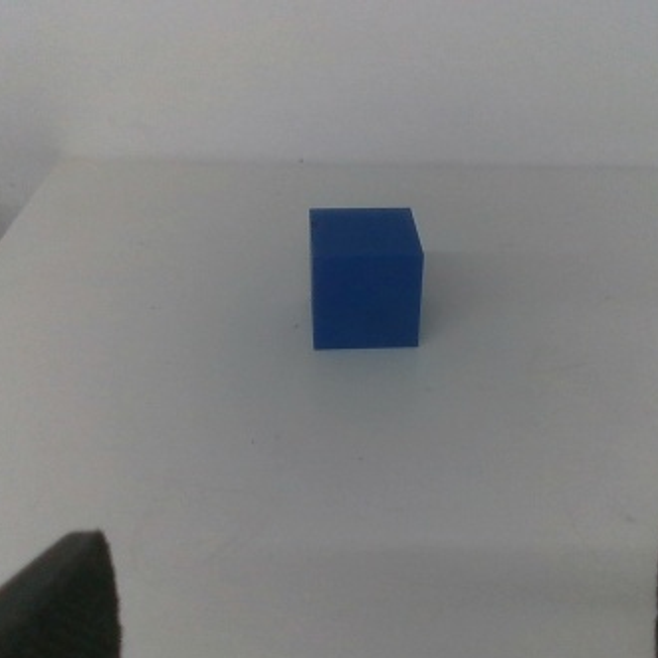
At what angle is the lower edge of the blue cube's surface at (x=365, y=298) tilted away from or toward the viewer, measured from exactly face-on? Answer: Away by 35°
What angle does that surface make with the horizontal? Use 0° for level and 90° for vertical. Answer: 86°
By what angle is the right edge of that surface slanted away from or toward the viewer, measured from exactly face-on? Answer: Away by 4°
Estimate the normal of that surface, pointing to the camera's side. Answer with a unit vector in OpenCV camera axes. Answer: (0.03, 0.59, -0.80)
